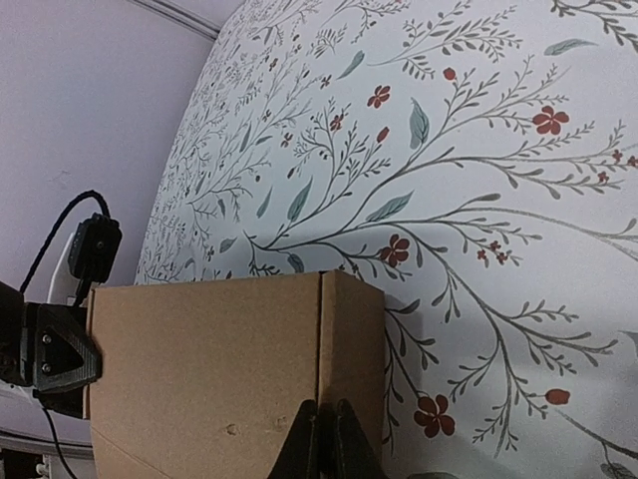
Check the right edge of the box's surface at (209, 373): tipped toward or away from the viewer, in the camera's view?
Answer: toward
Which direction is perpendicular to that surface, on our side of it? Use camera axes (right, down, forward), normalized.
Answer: [-0.49, -0.26, -0.84]
